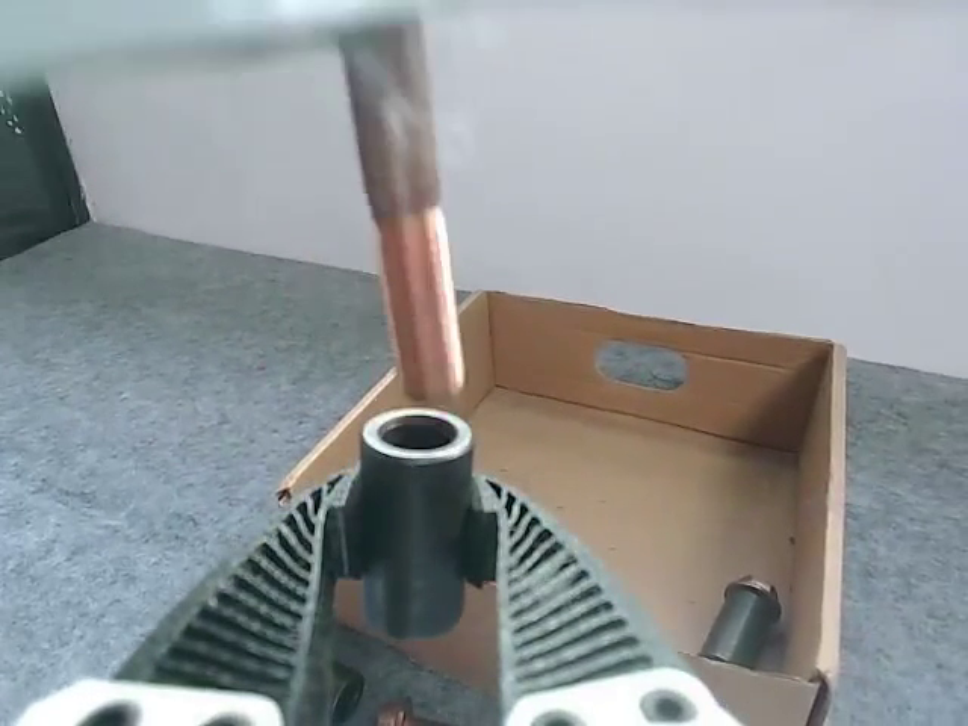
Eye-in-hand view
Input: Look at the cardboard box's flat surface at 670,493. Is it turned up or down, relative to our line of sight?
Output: up
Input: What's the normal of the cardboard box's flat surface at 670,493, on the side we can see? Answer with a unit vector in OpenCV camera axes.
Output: [-0.04, -0.85, -0.52]
